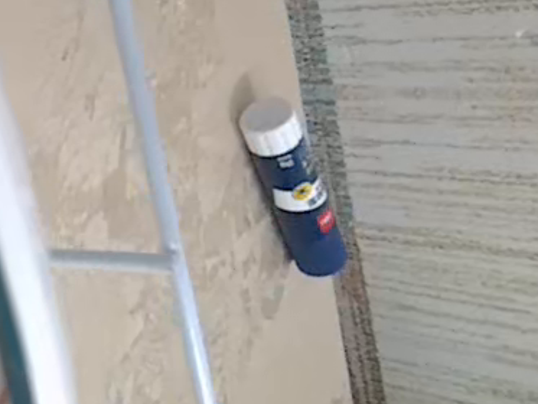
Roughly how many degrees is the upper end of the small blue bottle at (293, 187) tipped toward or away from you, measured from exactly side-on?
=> Toward me by 41°
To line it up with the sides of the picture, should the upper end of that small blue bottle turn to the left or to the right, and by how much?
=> Turn it to the right by 21°
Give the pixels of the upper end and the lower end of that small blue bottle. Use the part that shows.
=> (260, 99) and (327, 277)
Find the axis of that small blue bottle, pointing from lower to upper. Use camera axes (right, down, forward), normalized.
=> [-0.26, -0.71, -0.66]
